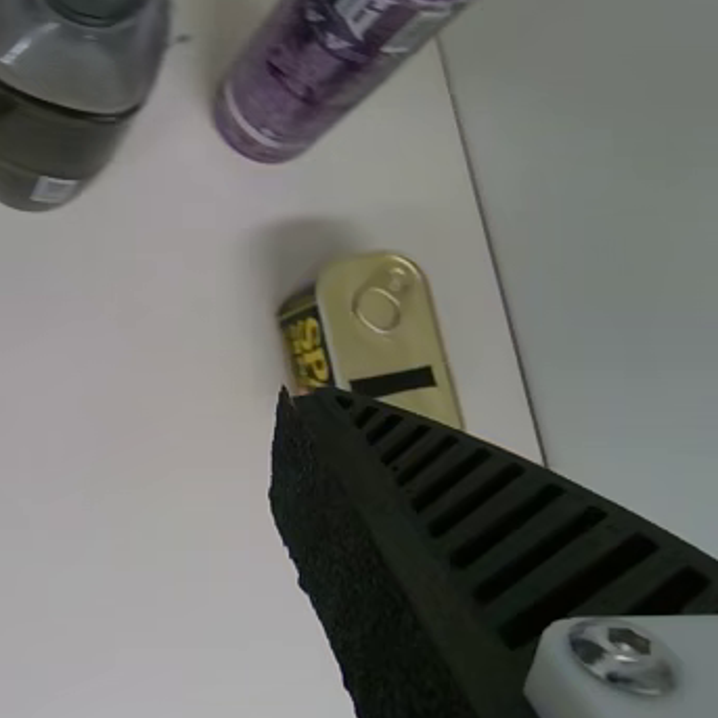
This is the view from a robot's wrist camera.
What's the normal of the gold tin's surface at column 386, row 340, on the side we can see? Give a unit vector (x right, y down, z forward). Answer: [0.45, -0.14, -0.88]
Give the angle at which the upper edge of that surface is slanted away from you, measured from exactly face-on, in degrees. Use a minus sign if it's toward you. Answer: 11
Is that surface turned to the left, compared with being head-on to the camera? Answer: no
